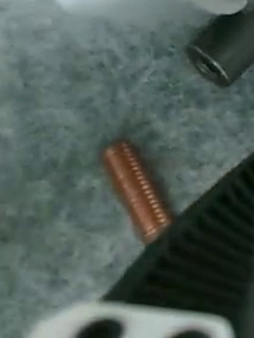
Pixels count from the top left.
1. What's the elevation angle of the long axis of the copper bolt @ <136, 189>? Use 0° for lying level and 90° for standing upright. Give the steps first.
Ends: upper <111, 144>; lower <161, 234>
Axis, lower to upper (right, down, forward): [-0.46, -0.84, 0.27]
Up: [-0.06, -0.12, -0.99]
Result: 8°.
